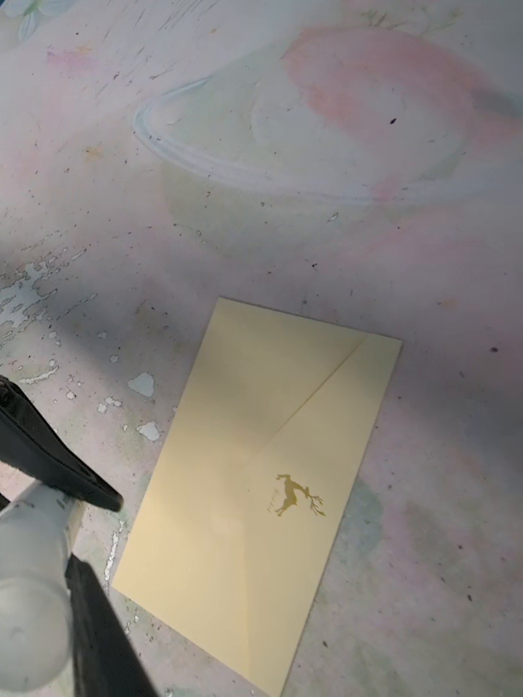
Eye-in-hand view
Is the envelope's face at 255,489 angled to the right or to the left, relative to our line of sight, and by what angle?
0 deg

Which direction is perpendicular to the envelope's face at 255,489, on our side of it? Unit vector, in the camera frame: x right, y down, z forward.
[0.02, -0.27, -0.96]

